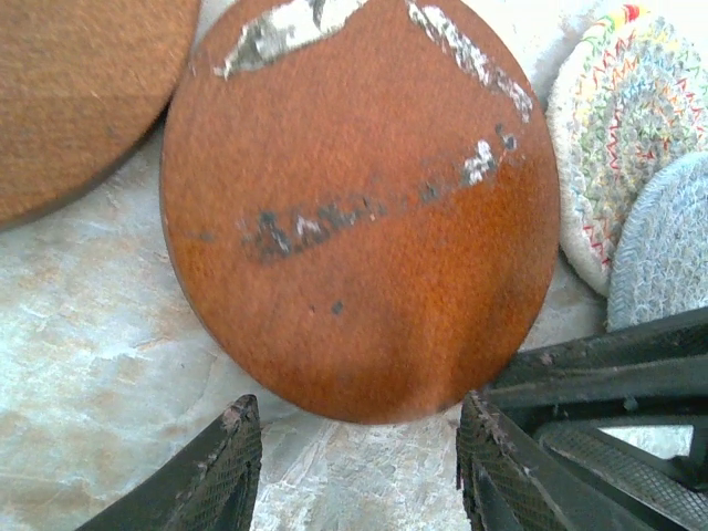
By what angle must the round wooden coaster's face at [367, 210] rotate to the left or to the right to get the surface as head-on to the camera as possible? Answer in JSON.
{"turn": "left", "degrees": 28}

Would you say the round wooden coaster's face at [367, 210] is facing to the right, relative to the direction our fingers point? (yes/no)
Yes

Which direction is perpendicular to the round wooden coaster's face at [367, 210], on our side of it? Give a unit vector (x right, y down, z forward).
(0.44, -0.01, -0.90)

